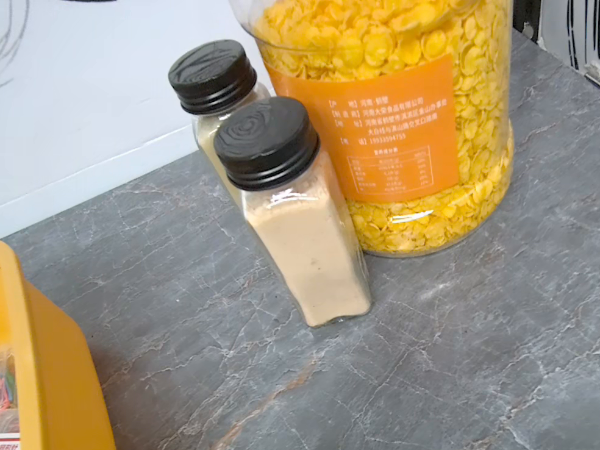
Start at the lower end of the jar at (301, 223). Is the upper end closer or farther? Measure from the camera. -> Closer
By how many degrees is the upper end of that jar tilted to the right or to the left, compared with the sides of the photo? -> Left by 22 degrees
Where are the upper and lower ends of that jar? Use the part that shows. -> (252, 102) and (341, 323)
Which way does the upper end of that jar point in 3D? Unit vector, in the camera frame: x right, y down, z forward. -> [-0.32, -0.78, -0.54]
